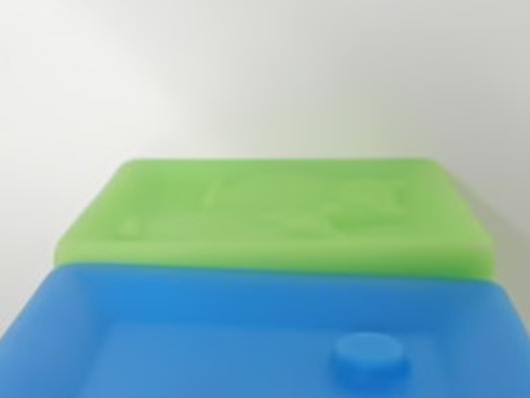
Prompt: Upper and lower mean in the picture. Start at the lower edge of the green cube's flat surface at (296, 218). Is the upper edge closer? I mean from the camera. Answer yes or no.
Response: no

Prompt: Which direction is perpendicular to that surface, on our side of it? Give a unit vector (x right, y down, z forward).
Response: [0.01, -0.97, -0.25]

